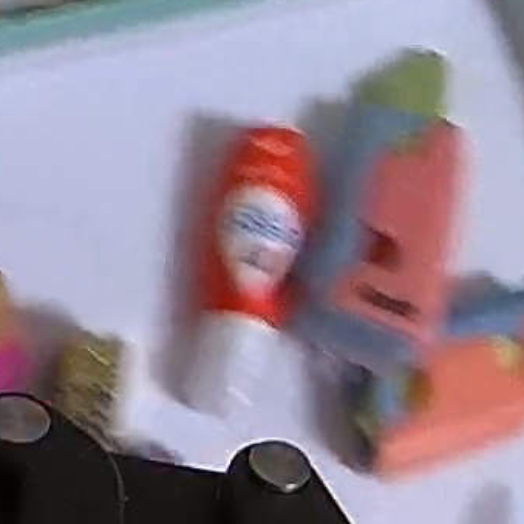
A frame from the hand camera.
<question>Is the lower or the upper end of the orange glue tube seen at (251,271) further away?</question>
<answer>Upper</answer>
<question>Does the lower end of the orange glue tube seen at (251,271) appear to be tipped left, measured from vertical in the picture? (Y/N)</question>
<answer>Y</answer>
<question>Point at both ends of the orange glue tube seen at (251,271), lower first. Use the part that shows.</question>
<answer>(214,414) and (277,125)</answer>
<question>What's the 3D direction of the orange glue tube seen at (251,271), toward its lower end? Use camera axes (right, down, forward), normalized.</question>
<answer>[-0.17, 0.96, -0.22]</answer>
